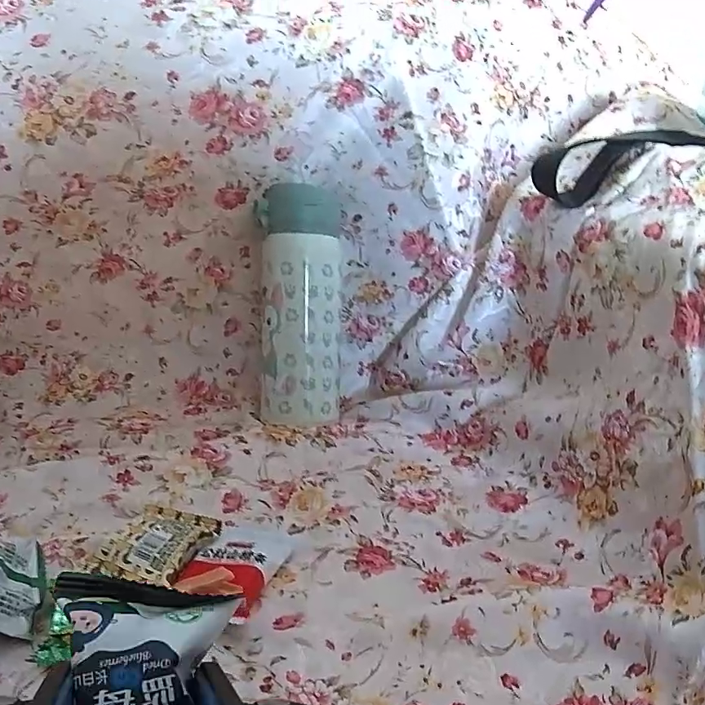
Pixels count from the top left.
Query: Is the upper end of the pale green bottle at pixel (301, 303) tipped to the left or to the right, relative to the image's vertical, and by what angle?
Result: left by 2°
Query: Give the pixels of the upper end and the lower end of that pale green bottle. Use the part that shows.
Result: (295, 180) and (303, 428)
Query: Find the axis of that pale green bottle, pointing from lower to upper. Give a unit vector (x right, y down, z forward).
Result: x=0.01, y=-1.00, z=-0.03
